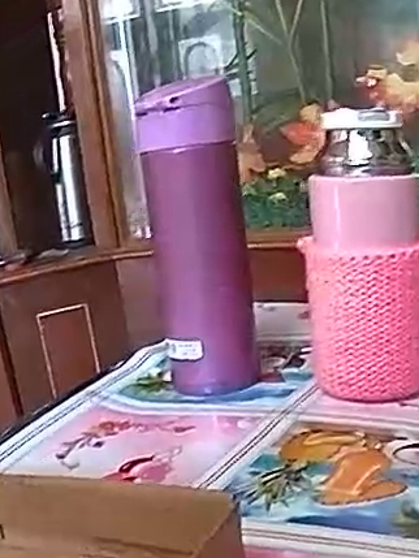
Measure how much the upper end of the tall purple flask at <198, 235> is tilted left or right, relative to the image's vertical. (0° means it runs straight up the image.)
left by 7°
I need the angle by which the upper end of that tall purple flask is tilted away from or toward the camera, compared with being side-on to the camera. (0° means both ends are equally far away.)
toward by 6°
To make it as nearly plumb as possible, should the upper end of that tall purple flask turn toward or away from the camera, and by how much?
turn it toward the camera by 1°
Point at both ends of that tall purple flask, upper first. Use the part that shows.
<181, 78> and <217, 395>
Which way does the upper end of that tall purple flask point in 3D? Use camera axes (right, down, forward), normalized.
x=-0.11, y=-0.98, z=-0.16
